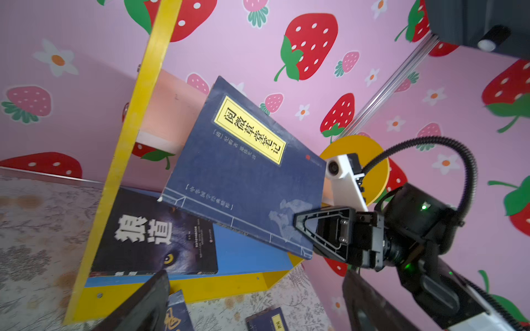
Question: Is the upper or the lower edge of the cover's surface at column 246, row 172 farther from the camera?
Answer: the upper edge

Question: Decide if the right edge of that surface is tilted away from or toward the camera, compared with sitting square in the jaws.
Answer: away from the camera

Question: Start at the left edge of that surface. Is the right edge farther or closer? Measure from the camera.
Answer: farther

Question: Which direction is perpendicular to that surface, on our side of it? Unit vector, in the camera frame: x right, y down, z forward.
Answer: [0.55, -0.26, -0.79]

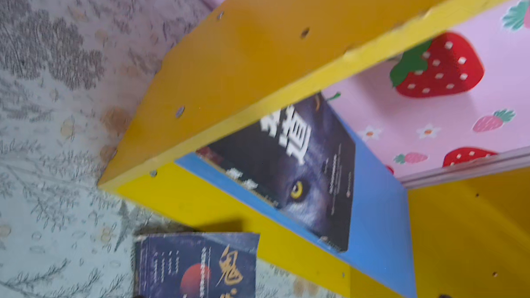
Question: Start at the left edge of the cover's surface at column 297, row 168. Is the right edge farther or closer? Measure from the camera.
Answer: farther

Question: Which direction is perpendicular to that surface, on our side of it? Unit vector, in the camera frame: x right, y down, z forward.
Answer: [0.70, -0.20, -0.68]

